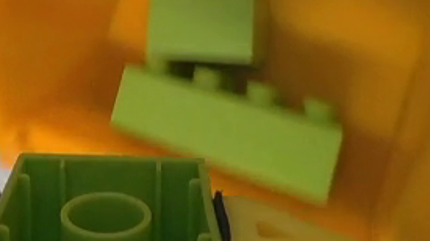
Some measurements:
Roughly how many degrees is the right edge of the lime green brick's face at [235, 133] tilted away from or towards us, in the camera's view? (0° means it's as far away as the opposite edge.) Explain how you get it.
Normal (right, down, forward): x=-0.22, y=0.03, z=-0.97
Result: 11° towards
